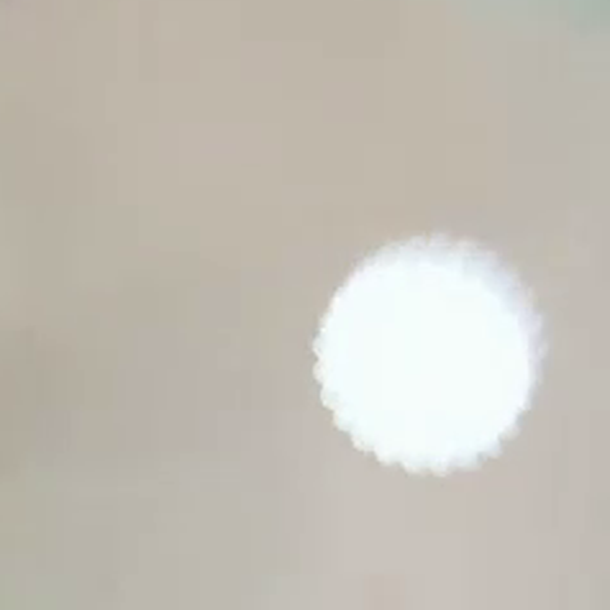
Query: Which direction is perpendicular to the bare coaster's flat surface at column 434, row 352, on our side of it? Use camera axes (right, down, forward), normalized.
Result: (-0.17, -0.48, -0.86)
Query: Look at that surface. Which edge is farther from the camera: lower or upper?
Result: upper
